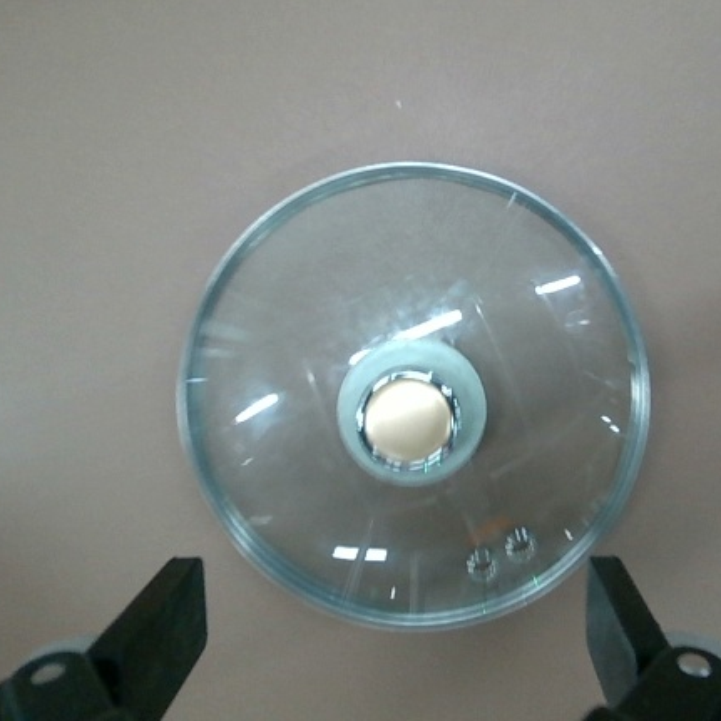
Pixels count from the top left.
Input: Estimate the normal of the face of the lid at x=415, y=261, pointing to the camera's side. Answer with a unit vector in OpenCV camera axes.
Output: [-0.13, 0.08, -0.99]
